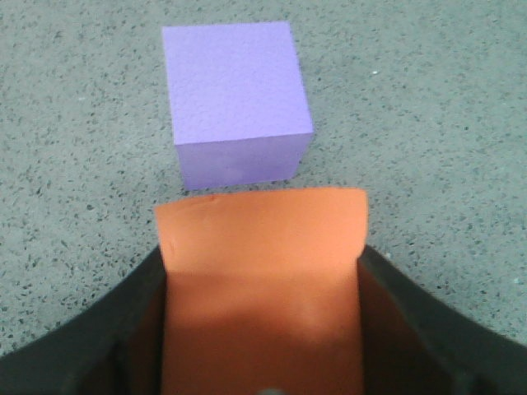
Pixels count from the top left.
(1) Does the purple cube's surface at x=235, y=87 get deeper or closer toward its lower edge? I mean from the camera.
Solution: closer
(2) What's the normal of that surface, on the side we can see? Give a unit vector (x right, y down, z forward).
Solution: x=0.08, y=-0.31, z=-0.95
